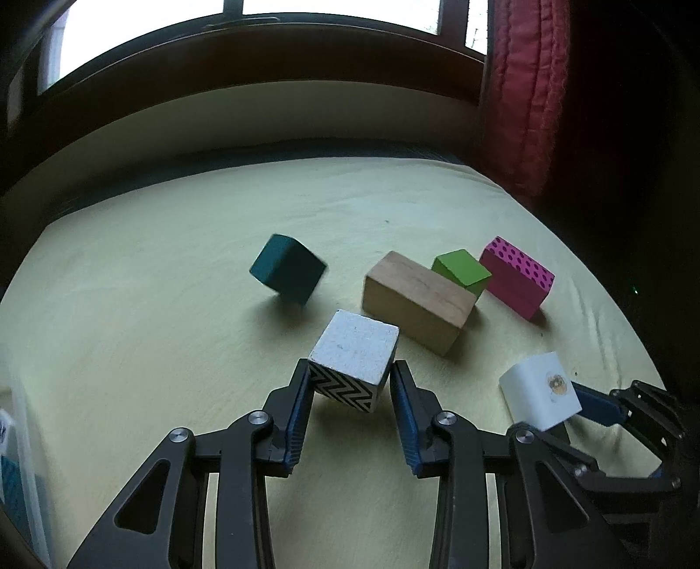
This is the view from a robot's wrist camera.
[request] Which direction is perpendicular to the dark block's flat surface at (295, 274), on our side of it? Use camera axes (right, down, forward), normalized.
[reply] (0.68, 0.33, -0.65)
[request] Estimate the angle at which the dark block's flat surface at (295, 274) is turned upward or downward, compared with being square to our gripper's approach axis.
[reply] Down by 14 deg.
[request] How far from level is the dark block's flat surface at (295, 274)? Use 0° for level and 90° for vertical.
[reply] 74 deg.
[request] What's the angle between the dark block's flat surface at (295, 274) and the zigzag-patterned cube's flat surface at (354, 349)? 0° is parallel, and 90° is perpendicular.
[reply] 77 deg.
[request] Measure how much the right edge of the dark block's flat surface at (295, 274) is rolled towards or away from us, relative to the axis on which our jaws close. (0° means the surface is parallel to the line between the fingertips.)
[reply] Away by 43 deg.
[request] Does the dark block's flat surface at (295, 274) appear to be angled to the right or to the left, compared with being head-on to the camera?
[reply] Right.
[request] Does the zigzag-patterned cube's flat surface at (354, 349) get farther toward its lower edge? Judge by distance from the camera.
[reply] No.
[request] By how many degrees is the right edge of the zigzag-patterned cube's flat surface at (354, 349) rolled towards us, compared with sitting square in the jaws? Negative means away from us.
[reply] -1
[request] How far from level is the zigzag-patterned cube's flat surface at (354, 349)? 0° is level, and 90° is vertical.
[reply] 4 deg.
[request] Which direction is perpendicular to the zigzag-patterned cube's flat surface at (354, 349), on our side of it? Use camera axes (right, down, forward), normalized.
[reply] (0.03, -0.73, -0.68)
